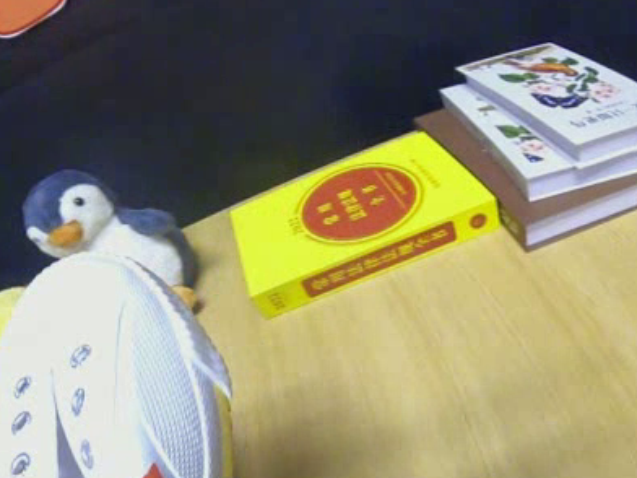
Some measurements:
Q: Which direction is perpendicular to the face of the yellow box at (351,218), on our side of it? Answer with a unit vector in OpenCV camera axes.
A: (-0.34, -0.71, -0.61)
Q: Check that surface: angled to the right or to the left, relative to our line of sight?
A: left
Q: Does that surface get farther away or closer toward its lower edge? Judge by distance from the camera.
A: closer
